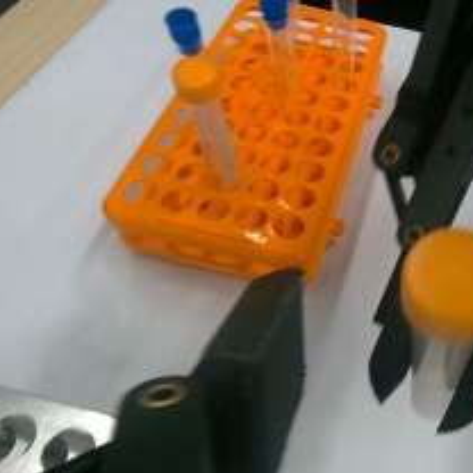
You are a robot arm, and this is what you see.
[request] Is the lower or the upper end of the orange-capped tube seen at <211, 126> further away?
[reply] Lower
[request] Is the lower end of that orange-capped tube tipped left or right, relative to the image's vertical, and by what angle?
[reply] 16° right
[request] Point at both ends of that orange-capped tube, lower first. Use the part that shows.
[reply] <229, 189> and <191, 58>
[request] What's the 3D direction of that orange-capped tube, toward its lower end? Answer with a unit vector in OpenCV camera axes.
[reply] [0.15, 0.49, 0.86]
